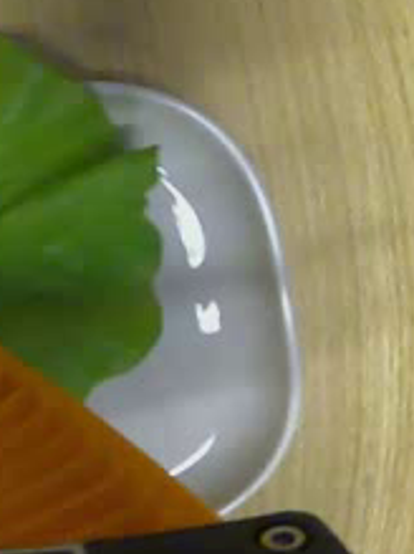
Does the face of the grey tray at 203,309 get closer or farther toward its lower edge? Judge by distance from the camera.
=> farther
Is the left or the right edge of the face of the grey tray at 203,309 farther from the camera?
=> right
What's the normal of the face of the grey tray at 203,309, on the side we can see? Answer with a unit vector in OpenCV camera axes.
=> (0.18, 0.19, -0.97)
